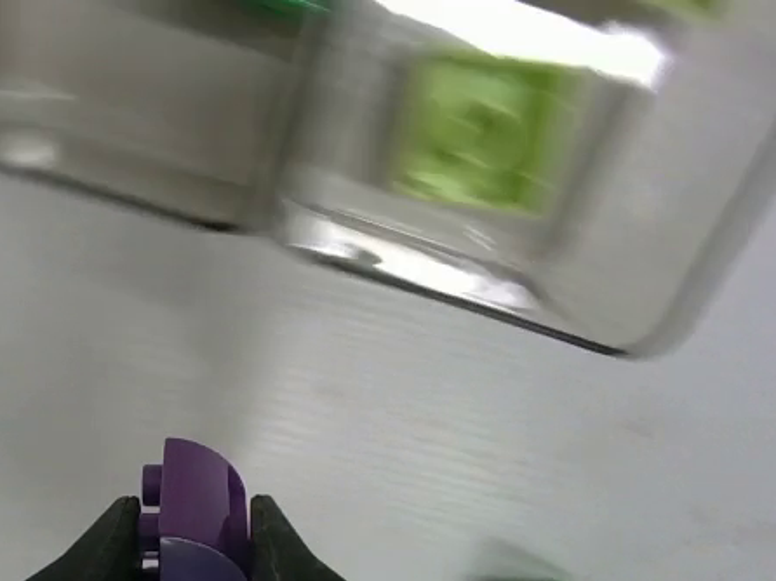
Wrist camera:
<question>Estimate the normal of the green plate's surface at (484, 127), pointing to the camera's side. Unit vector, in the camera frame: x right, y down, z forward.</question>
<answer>[0.06, 0.22, -0.97]</answer>
